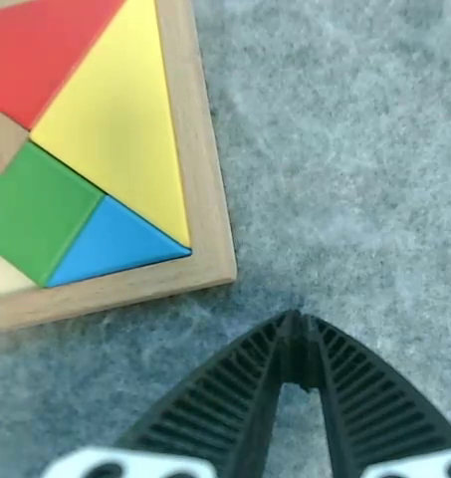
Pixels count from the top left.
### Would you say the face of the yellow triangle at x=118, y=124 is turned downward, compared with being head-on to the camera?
Nope.

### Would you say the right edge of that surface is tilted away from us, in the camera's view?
Nope.

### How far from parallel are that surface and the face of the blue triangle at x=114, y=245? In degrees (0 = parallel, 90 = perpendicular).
2°.

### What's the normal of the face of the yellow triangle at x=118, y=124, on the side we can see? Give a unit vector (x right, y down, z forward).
x=-0.34, y=-0.15, z=-0.93

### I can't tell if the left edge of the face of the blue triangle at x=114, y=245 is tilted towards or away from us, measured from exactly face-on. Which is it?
Away from us.

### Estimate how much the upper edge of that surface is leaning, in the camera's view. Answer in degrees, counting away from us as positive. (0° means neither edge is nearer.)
7

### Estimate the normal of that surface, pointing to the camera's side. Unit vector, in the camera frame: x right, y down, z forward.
x=-0.34, y=-0.11, z=-0.93

